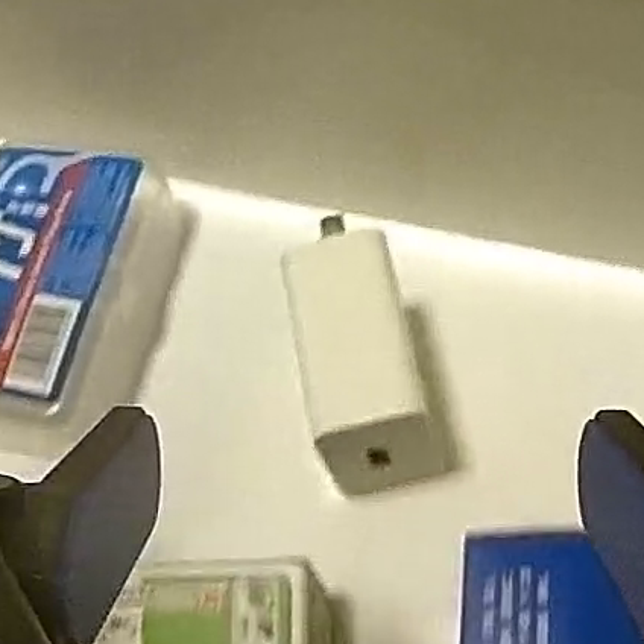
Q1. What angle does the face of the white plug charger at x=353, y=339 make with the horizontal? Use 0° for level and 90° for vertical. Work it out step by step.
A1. Normal (right, down, forward): x=-0.27, y=-0.46, z=-0.84
Up: x=-0.19, y=-0.47, z=-0.86
Result: 5°

